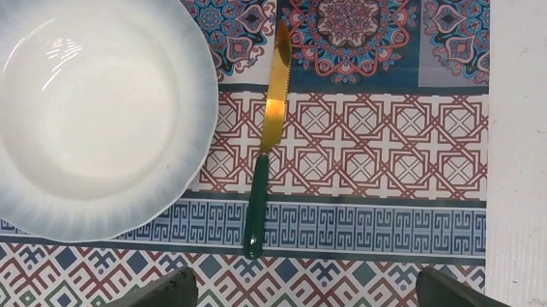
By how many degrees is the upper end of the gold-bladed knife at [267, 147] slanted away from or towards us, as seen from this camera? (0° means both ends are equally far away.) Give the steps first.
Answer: Ends: upper [288, 23]; lower [248, 258]
Axis, lower to upper (right, down, forward): x=0.17, y=-0.95, z=0.26
Result: Away by 17 degrees.
